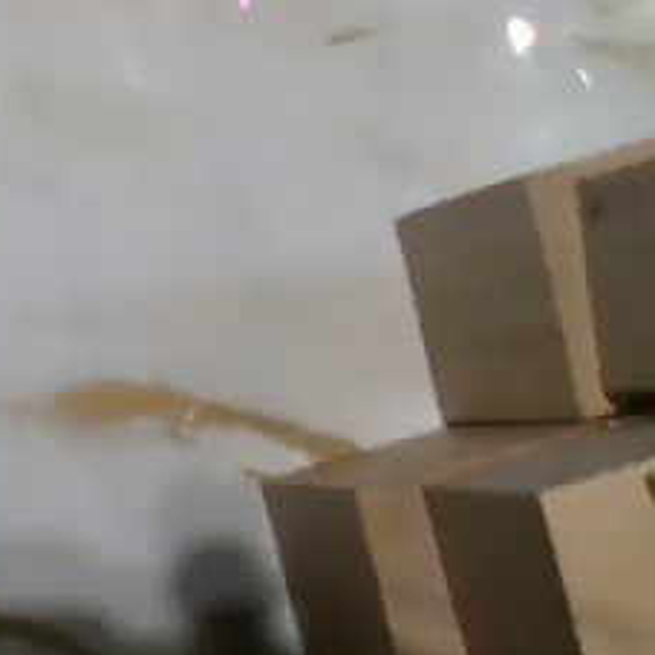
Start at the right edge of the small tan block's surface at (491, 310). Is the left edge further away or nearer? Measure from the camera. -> further away
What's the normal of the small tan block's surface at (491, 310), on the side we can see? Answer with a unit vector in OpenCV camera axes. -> [-0.88, 0.24, -0.42]
